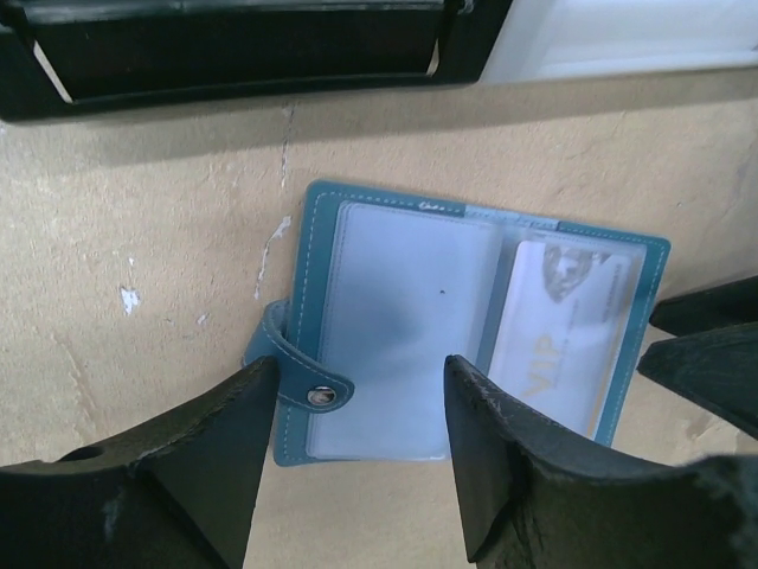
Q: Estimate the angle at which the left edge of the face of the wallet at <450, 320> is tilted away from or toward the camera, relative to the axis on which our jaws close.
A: 16 degrees toward
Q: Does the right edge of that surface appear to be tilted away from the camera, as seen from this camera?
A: yes
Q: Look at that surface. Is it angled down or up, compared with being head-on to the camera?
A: down
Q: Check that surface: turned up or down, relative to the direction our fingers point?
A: up
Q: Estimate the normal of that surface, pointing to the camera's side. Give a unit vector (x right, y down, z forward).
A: [0.27, 0.23, -0.93]
